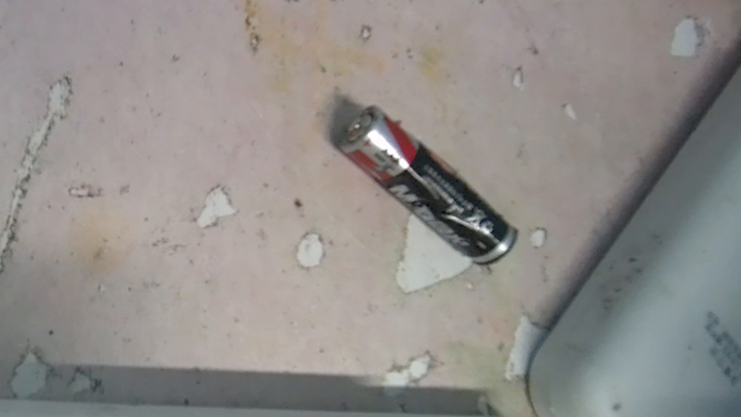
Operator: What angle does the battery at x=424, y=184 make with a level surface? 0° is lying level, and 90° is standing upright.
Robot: 1°.
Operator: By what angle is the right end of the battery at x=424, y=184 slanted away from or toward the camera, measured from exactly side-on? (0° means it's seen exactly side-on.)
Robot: Away by 32°.
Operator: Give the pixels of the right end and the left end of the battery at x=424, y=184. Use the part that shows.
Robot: x=503, y=256 and x=352, y=119
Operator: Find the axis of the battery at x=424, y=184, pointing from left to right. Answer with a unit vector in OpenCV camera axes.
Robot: (0.64, 0.59, 0.49)
